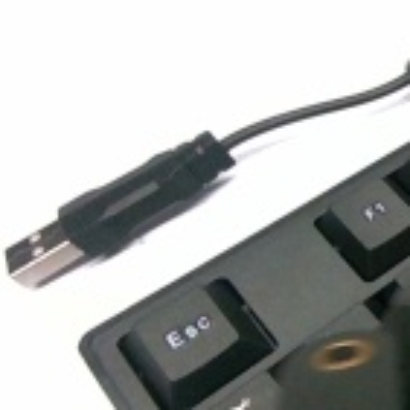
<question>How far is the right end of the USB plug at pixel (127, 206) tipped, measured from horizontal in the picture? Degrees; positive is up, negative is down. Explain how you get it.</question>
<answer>Ends: right (222, 146); left (12, 276)
Result: 32</answer>
